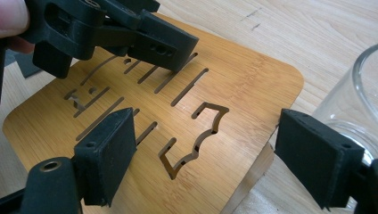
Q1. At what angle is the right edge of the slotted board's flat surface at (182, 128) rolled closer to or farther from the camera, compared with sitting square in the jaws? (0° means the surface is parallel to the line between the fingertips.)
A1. 10° closer to the camera

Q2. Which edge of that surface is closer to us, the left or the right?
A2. the right edge

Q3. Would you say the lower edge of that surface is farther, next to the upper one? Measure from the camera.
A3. nope

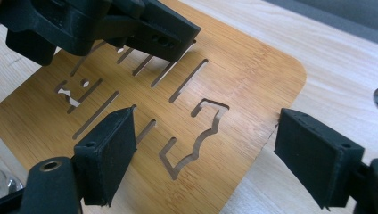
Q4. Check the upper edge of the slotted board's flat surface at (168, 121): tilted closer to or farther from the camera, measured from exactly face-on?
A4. farther from the camera

